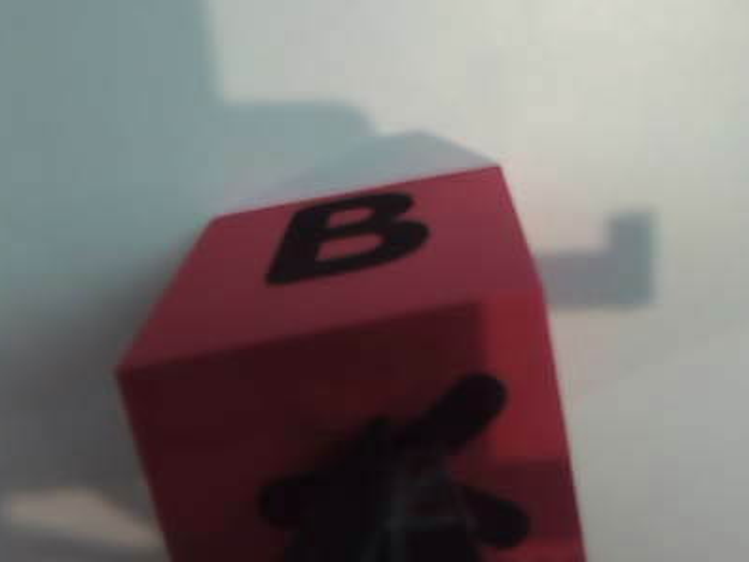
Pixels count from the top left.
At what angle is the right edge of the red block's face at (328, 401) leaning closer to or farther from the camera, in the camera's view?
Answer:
7° closer to the camera
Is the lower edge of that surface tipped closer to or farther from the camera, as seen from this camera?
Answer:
farther from the camera
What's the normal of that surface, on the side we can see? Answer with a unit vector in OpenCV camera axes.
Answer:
x=-0.06, y=0.41, z=-0.91
